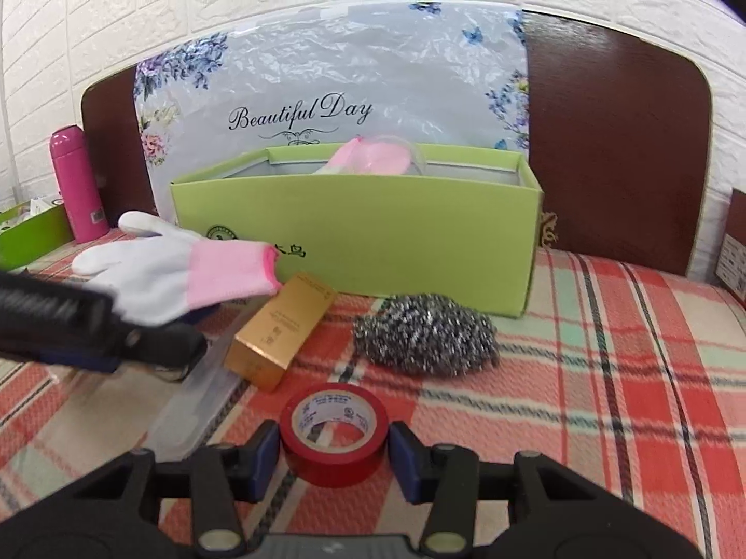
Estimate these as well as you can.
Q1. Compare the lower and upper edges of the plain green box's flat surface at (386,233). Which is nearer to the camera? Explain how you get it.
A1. Normal (right, down, forward): [-0.30, 0.48, -0.83]
Result: upper

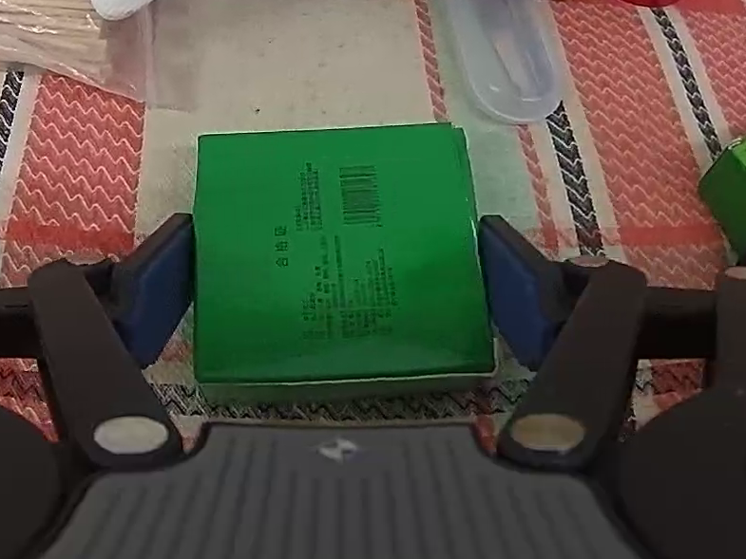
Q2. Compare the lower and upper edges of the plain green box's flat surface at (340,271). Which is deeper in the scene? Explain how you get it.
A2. Normal (right, down, forward): [0.03, -0.36, -0.93]
Result: upper

